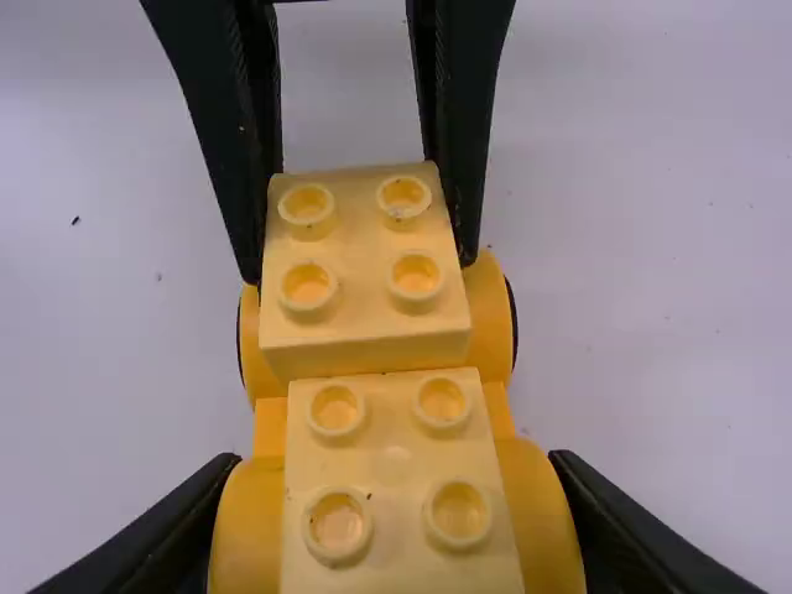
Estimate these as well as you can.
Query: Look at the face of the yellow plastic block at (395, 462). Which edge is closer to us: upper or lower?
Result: lower
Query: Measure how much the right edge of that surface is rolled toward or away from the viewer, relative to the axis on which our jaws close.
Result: 3 degrees away
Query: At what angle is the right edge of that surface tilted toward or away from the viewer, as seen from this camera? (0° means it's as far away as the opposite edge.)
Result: 2 degrees away
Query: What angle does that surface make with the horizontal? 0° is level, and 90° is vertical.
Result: 2 degrees
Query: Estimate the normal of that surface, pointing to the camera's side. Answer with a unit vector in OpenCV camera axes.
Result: x=0.04, y=-0.61, z=-0.79
